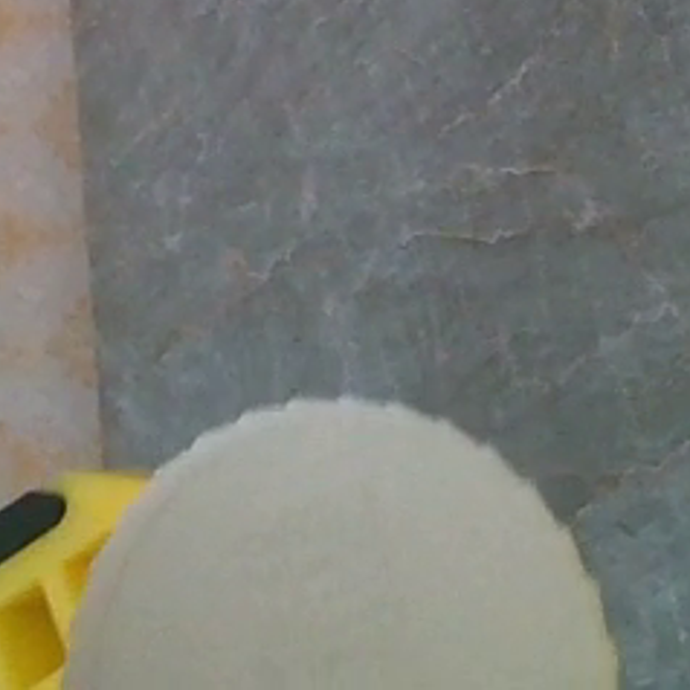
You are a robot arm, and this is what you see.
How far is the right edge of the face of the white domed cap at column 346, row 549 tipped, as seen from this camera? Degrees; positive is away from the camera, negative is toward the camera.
-4
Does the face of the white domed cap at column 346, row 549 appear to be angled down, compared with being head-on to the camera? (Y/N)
N
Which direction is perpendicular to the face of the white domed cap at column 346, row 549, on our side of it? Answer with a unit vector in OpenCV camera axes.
[-0.07, -0.30, -0.95]
